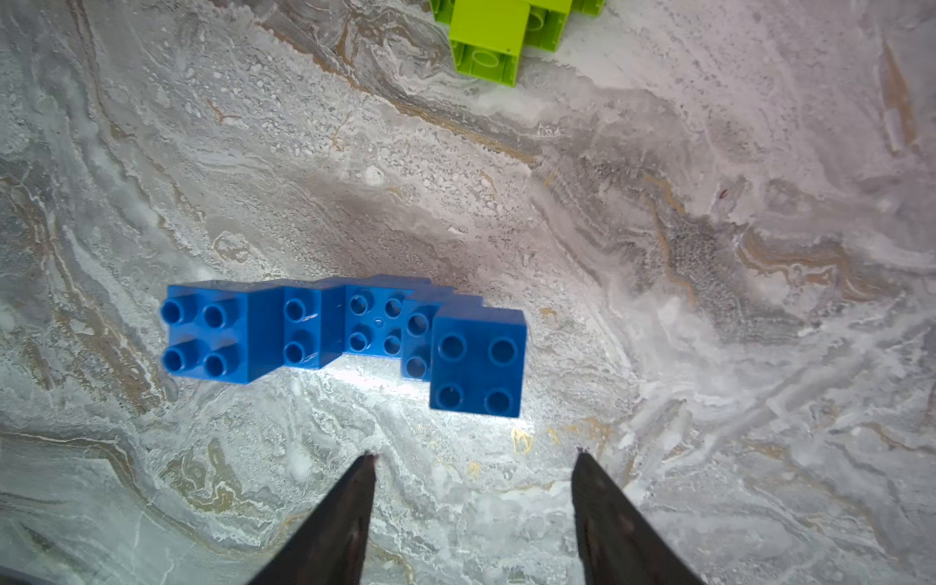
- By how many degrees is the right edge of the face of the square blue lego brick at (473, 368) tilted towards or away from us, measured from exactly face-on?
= towards by 2 degrees
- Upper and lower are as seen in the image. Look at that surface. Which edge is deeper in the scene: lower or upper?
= lower
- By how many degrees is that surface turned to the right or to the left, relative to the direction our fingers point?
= left by 3 degrees
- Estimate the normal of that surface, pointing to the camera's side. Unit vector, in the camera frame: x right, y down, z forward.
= x=-0.06, y=0.13, z=-0.99
